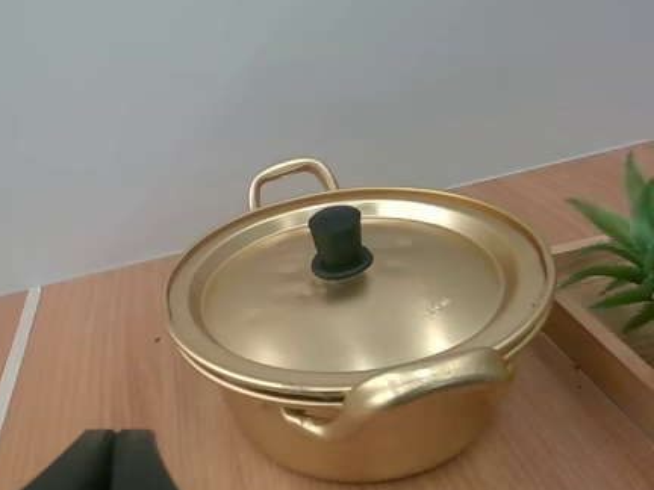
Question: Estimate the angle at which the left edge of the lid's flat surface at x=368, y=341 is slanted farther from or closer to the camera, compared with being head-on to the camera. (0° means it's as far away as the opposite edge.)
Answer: 8 degrees farther from the camera

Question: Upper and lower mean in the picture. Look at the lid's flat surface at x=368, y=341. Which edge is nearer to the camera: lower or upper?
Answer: the lower edge

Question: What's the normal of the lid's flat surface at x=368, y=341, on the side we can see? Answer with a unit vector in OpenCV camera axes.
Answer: (-0.14, -0.87, -0.47)

